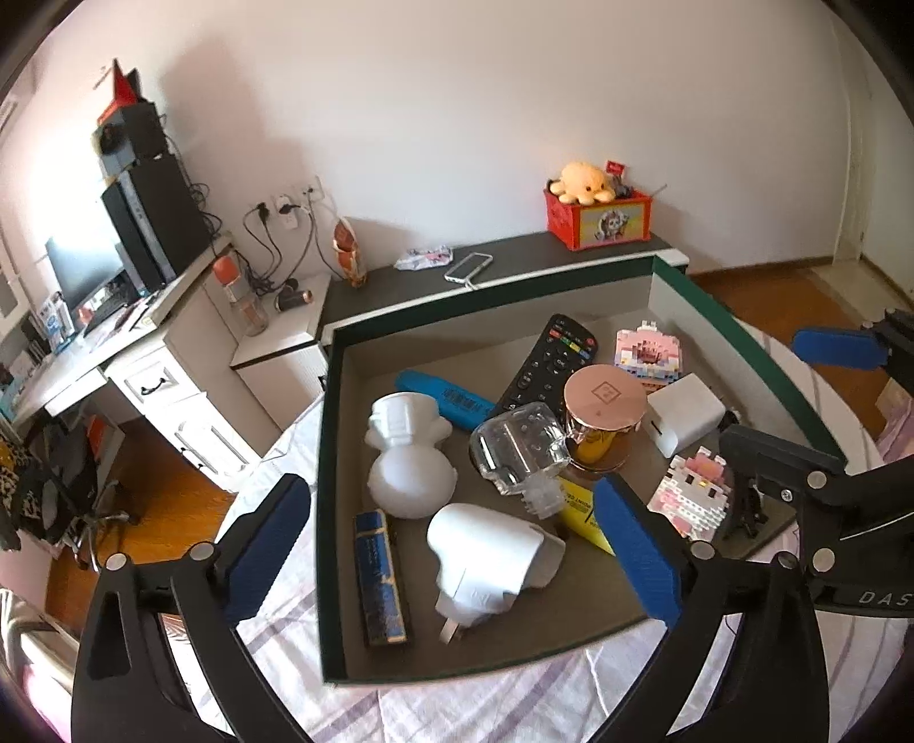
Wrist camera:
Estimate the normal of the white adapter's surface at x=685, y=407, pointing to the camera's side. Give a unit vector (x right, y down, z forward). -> x=-0.18, y=-0.68, z=-0.71
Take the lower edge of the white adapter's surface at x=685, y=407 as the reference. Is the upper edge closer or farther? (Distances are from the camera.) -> Farther
